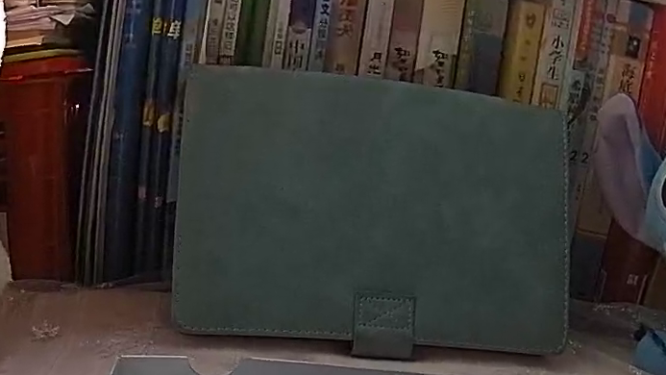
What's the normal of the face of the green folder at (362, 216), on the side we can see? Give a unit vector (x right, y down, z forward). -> (0.18, -0.27, -0.94)
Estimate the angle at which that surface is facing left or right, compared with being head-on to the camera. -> Right by 13°
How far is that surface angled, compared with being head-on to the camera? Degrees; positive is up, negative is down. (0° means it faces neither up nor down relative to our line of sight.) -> 14
